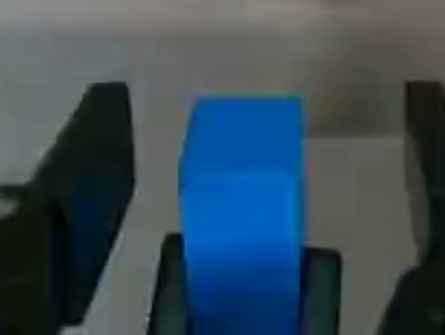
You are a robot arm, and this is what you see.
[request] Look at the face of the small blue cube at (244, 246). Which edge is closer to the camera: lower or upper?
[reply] Upper
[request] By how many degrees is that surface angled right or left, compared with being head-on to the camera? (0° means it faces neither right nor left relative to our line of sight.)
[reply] Right by 3 degrees
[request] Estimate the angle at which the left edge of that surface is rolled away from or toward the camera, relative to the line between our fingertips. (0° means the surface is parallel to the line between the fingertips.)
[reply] Toward by 7 degrees
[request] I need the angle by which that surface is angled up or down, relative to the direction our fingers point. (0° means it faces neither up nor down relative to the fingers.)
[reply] Down by 4 degrees
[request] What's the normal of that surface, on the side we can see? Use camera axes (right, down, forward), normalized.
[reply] (0.01, 0.55, -0.84)
